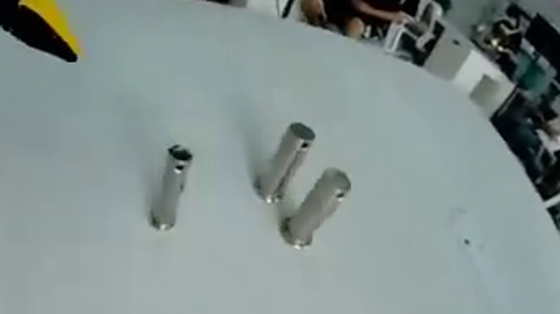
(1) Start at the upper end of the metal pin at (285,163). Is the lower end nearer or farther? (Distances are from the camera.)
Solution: Farther.
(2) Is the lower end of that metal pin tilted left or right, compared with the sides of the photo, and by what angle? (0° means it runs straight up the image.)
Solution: Left by 31 degrees.
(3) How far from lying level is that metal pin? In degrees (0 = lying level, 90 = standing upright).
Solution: 89 degrees.
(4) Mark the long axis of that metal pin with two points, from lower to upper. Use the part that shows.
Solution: (263,199) and (306,126)
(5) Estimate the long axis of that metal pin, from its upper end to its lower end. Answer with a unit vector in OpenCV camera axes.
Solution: x=-0.40, y=0.69, z=0.60
